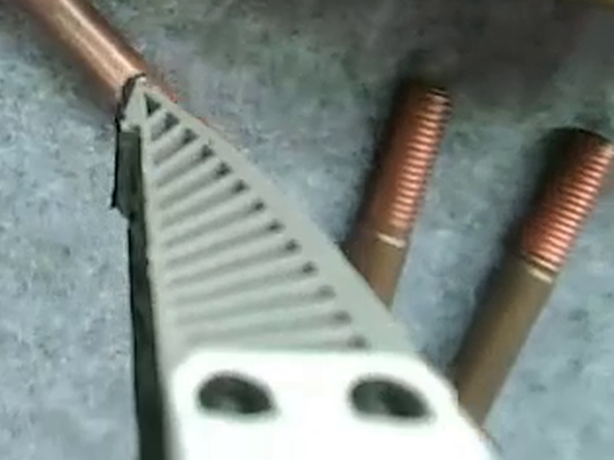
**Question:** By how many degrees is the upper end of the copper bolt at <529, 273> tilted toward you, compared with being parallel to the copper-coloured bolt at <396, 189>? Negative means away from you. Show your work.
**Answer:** Ends: upper <600, 137>; lower <457, 409>
Axis, lower to upper (right, down, forward): [0.46, -0.88, -0.15]
Other ends: upper <429, 86>; lower <363, 293>
Other axis, lower to upper: [0.31, -0.92, -0.24]
Result: -7

